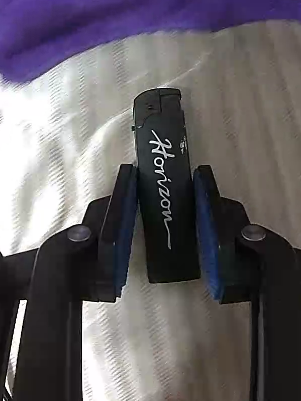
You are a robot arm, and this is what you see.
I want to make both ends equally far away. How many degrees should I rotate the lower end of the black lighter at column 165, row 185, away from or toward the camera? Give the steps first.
Ends: lower column 175, row 282; upper column 155, row 89
Axis, upper to lower (right, down, forward): [0.09, 0.99, -0.08]
Result: Turn it away from the camera by 8 degrees
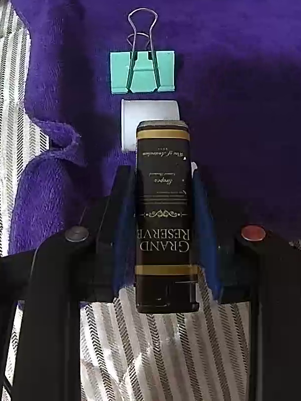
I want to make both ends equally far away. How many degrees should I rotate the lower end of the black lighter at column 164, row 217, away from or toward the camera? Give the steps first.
Ends: lower column 165, row 314; upper column 164, row 119
Axis, upper to lower (right, down, forward): [-0.01, 0.99, -0.13]
Result: Turn it away from the camera by 5 degrees
